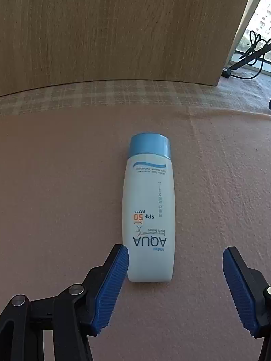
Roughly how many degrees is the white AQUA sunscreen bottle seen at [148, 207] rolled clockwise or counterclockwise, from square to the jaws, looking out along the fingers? 4 degrees counterclockwise
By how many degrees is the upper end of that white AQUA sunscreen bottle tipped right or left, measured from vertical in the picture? 0 degrees
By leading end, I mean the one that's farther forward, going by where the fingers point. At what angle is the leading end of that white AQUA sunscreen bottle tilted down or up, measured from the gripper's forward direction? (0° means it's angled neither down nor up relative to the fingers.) 53 degrees up
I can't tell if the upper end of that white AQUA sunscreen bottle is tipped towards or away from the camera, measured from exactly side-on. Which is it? Away from the camera
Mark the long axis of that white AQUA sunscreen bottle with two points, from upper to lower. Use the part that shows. [149, 132] and [150, 282]
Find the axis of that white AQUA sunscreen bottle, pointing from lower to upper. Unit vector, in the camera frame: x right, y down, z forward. x=0.03, y=-0.90, z=0.44
